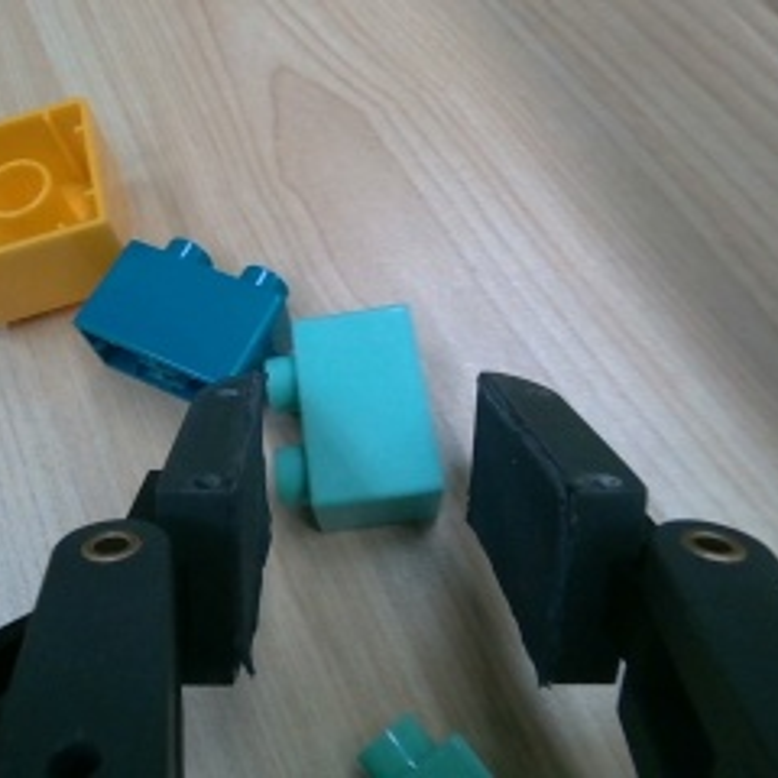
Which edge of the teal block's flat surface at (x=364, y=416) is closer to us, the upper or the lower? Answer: The lower edge.
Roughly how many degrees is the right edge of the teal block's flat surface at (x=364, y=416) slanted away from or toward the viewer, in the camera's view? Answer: 3° toward the viewer.
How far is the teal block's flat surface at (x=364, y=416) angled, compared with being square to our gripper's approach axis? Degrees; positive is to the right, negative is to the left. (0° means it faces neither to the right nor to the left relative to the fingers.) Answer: -9
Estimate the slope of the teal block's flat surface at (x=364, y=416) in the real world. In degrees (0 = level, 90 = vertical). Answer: 3°.
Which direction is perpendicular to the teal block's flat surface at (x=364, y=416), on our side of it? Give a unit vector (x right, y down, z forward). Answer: x=-0.01, y=-0.38, z=-0.92
